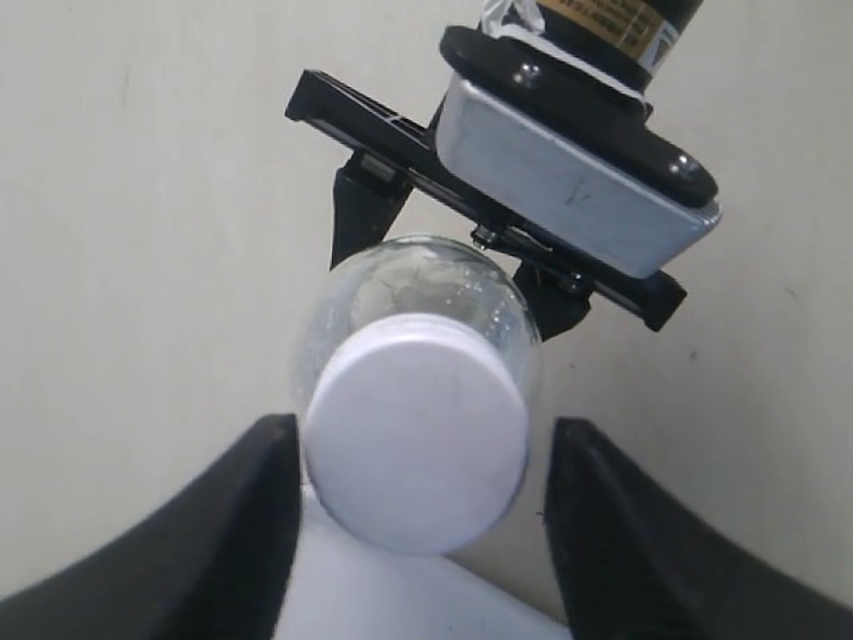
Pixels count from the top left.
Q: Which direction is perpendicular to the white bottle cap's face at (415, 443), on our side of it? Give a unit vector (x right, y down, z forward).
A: (-0.12, 0.12, -0.99)
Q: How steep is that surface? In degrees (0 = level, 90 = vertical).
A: 12°.
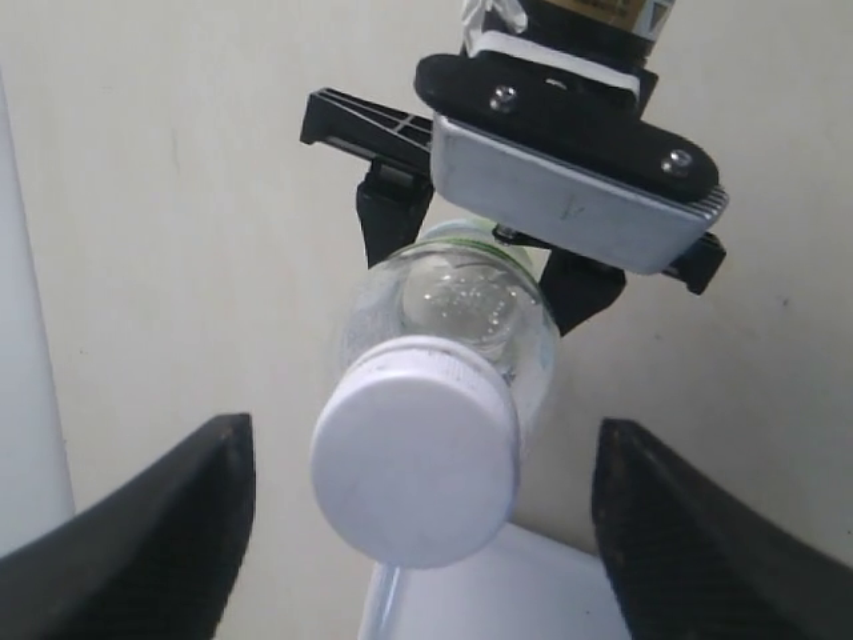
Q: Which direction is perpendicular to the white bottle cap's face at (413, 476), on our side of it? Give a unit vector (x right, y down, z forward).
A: (-0.23, 0.10, -0.97)
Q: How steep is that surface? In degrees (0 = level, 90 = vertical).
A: 9°.
